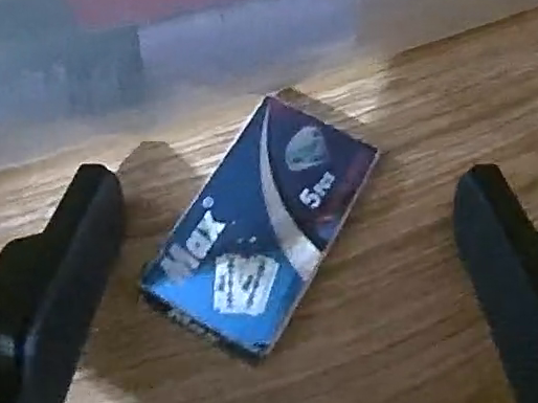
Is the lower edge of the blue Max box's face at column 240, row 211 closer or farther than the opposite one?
Closer.
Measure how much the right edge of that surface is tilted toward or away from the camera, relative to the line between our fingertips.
2° away.
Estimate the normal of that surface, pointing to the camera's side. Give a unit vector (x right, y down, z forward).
x=0.02, y=-0.35, z=-0.94
